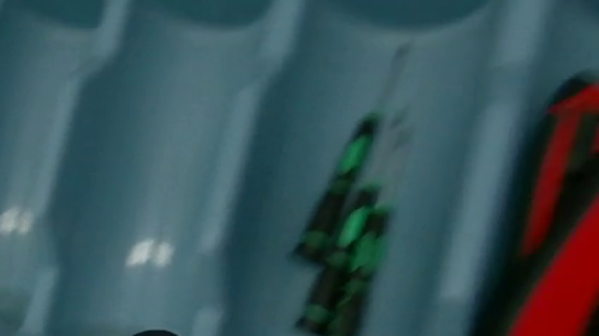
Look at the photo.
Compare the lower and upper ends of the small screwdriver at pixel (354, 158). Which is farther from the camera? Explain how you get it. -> Ends: upper (410, 43); lower (304, 258)
Axis, lower to upper (right, down, forward): (0.41, -0.86, 0.32)
Result: the upper end
